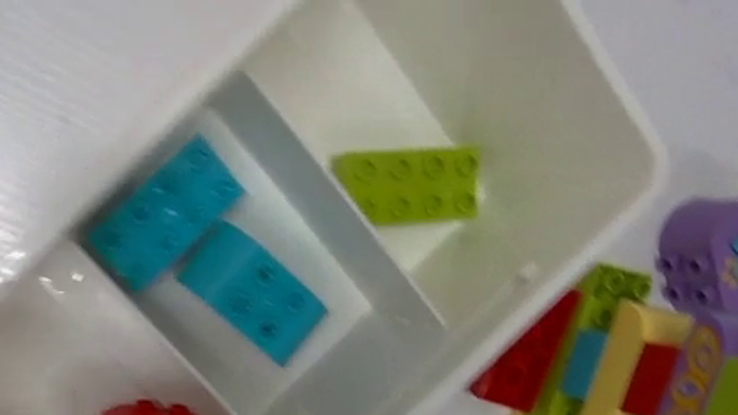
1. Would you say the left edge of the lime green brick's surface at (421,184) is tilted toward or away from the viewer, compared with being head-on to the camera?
Toward the viewer.
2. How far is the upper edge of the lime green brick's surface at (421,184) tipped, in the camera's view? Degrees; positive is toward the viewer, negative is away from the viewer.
-3
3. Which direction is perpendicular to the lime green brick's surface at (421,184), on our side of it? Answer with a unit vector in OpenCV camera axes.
[0.43, -0.02, -0.90]
